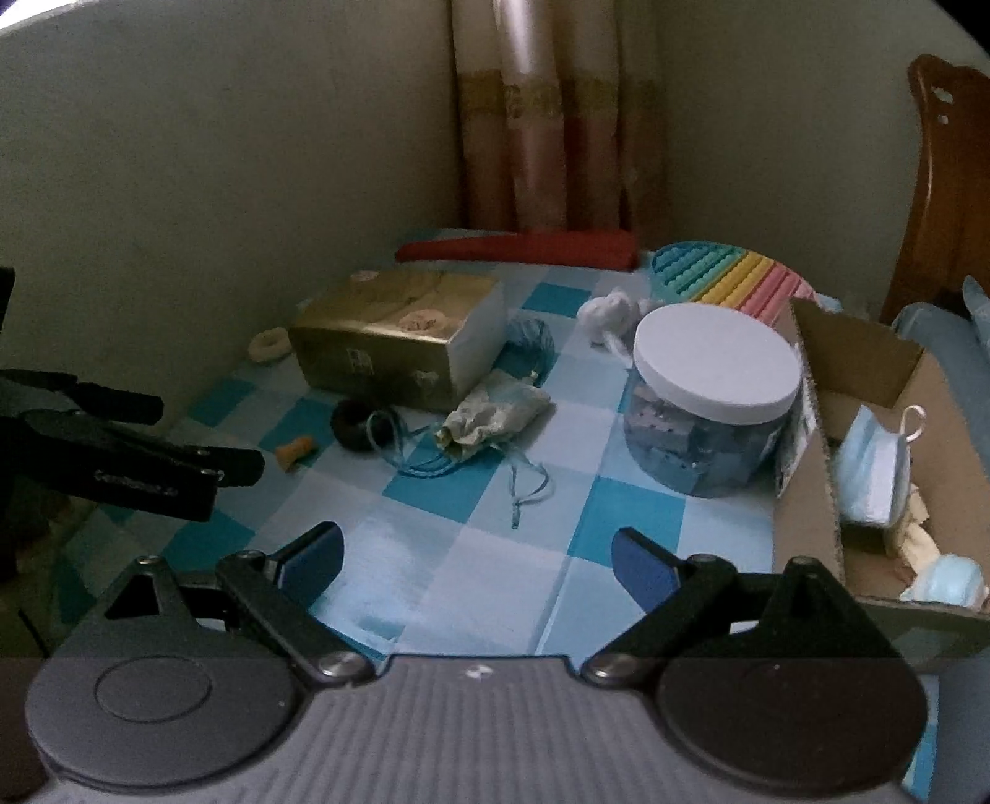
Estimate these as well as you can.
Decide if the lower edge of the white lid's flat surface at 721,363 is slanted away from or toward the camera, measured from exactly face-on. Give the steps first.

Normal (right, down, forward): [-0.08, -0.74, -0.66]
Result: toward

